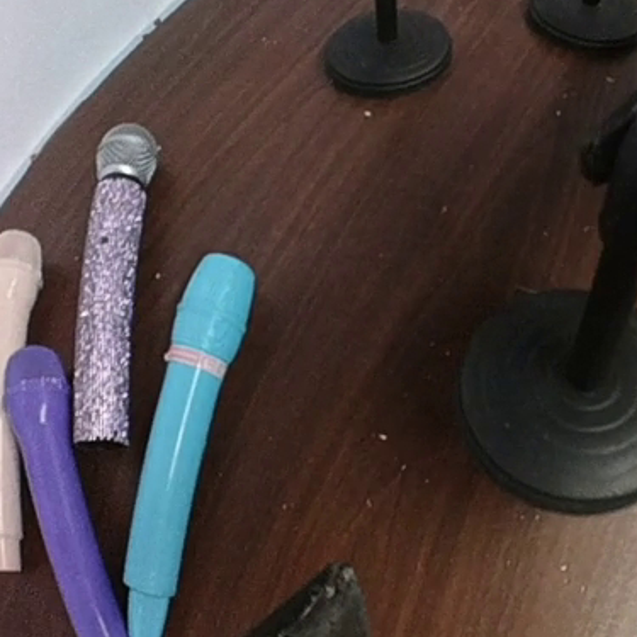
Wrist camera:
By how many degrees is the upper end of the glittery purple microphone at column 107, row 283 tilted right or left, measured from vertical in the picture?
7 degrees right
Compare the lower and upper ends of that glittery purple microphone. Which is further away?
the upper end
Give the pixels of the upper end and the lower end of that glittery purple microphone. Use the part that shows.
column 136, row 124 and column 99, row 443
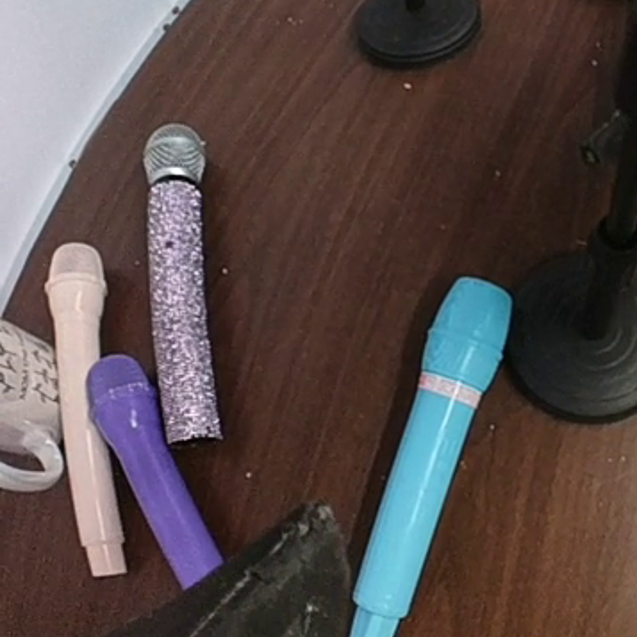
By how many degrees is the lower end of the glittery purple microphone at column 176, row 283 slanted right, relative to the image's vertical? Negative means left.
4
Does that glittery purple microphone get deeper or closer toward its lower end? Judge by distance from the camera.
closer
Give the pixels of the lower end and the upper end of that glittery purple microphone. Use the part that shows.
column 196, row 441 and column 173, row 124
